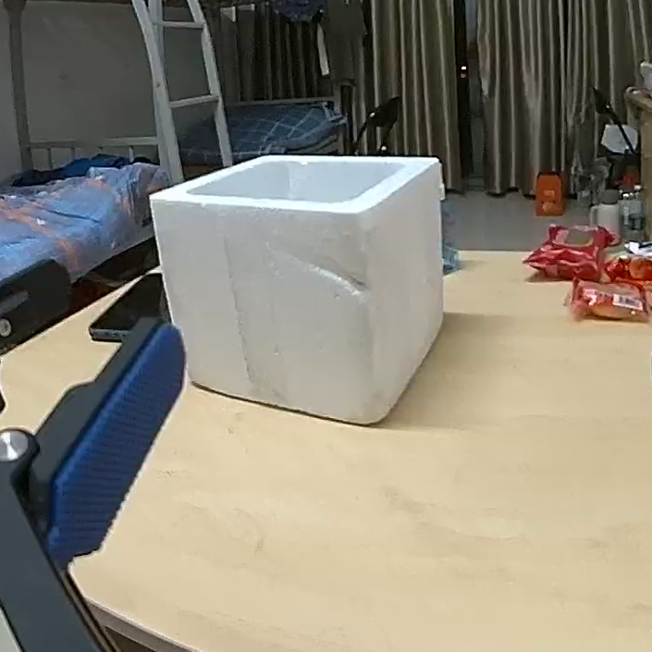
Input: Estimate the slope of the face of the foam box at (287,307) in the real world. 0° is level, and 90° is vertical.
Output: 90°.
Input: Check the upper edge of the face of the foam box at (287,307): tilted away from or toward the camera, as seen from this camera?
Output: Toward the camera.
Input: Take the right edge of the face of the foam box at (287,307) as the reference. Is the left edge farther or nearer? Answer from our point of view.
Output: Farther.
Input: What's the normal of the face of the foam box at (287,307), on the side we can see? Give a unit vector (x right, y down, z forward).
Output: x=-0.42, y=0.45, z=-0.79
